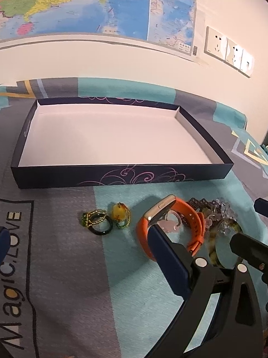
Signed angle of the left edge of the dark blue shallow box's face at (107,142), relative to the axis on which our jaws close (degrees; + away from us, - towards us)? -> 0
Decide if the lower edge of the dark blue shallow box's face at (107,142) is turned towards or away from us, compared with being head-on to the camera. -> towards
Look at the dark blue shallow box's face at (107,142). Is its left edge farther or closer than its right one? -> closer
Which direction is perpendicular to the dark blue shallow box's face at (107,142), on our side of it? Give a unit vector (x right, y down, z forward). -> (0.26, -0.67, -0.70)
